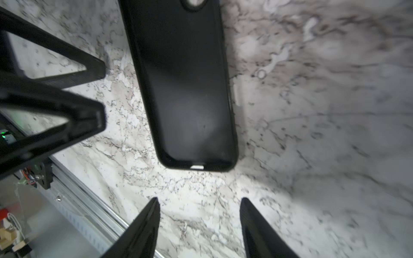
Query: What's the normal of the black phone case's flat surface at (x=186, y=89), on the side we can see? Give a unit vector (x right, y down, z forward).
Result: x=-0.34, y=0.31, z=-0.89
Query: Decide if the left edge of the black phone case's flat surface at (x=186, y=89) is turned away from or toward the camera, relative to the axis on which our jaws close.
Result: Away from the camera.
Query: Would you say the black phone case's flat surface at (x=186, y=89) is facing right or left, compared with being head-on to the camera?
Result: Left.
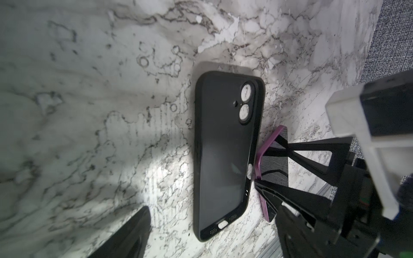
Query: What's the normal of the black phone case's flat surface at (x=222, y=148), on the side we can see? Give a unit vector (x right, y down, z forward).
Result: x=0.57, y=0.25, z=-0.79
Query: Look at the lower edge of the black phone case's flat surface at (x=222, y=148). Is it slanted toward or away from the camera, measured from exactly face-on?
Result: Away from the camera.
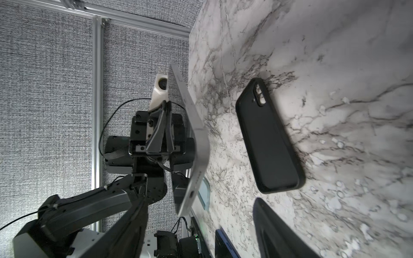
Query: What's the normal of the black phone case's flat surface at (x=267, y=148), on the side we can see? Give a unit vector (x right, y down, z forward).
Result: x=-0.94, y=0.00, z=-0.35
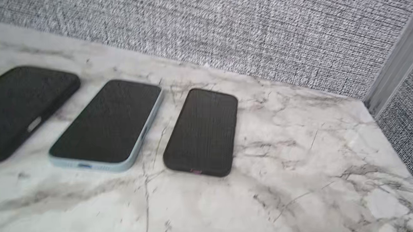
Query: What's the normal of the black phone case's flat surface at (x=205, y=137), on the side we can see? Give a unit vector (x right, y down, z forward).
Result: x=0.06, y=-0.81, z=-0.59
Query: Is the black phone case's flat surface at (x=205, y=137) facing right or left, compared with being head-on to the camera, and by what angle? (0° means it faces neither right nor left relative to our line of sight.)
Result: 4° right.
